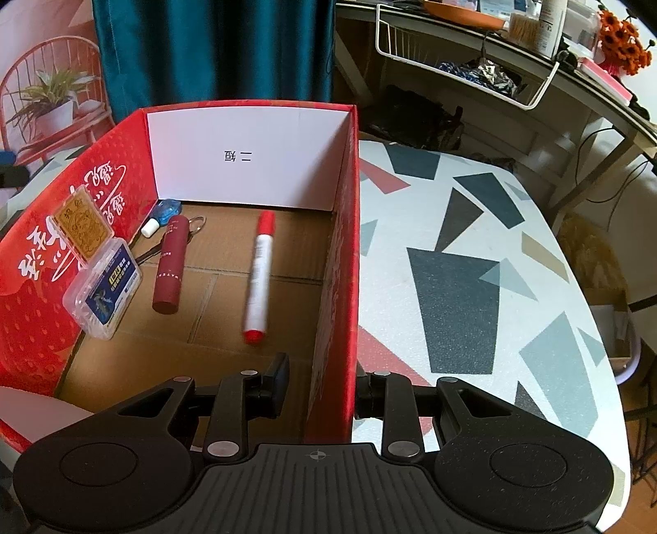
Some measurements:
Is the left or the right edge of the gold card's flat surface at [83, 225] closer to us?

The left edge.

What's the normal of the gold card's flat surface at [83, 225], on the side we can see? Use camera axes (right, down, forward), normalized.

x=0.99, y=0.03, z=-0.11

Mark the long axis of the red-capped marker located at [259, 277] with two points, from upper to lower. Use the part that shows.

[268, 210] and [253, 344]

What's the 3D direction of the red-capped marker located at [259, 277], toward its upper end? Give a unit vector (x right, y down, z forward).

x=-0.05, y=-0.75, z=0.66

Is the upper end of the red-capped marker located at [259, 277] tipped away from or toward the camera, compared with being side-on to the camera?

Away from the camera.

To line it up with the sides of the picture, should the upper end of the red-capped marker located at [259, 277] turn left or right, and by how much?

Turn it left by 6 degrees.

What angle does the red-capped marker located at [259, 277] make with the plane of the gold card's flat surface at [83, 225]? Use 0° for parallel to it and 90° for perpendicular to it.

8 degrees.

